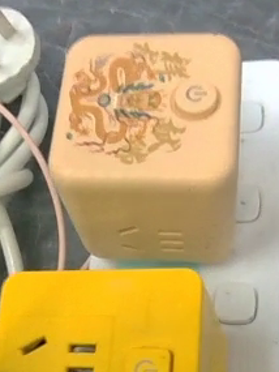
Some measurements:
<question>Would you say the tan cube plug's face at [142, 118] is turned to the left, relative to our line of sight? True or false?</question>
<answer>True</answer>
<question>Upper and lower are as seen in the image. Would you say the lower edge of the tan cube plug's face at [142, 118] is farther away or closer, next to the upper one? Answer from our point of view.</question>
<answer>Closer</answer>
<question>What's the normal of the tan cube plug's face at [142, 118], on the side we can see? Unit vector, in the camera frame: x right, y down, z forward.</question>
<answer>[-0.12, -0.51, -0.85]</answer>
